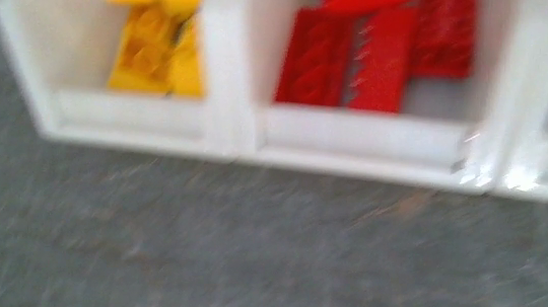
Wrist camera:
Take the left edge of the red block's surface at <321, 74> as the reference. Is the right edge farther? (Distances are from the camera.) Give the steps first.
Normal (right, down, forward): [-0.24, -0.46, -0.86]
Result: No.

